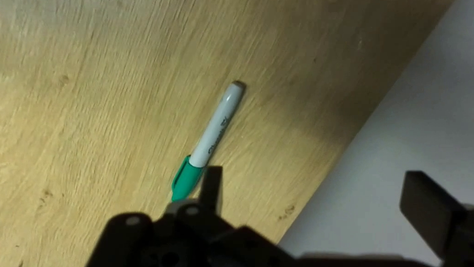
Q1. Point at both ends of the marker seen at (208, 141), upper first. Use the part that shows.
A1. (241, 82) and (173, 201)

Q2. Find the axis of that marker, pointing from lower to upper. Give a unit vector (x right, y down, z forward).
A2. [0.48, -0.79, -0.38]

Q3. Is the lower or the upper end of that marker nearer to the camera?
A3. upper

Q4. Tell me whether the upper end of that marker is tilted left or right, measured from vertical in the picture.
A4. right

